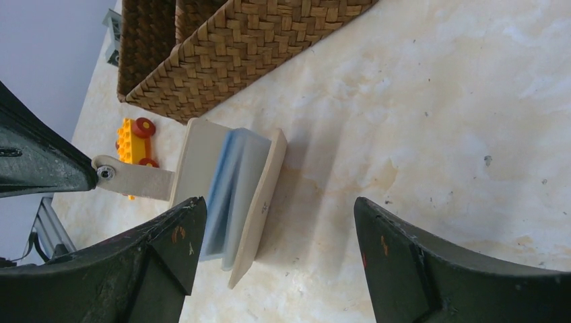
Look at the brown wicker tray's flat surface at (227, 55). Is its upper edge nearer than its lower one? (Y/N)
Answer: Y
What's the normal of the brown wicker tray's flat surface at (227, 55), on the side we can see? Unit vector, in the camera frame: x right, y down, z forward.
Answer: x=0.12, y=0.92, z=-0.37
